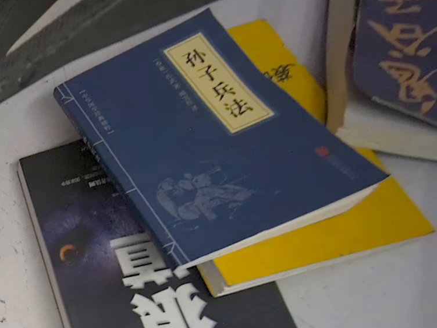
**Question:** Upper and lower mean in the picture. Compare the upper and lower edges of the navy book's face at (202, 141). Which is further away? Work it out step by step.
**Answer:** Normal (right, down, forward): [0.33, -0.59, -0.74]
Result: Upper

